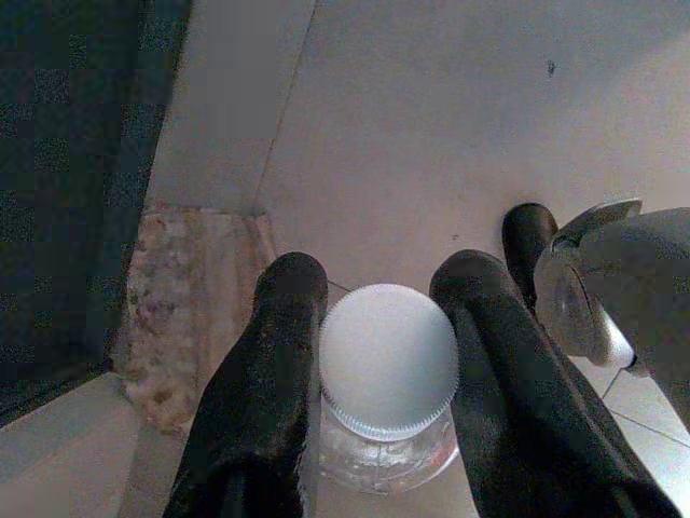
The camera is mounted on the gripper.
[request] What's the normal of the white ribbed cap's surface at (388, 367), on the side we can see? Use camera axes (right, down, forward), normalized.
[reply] x=0.02, y=-0.34, z=-0.94
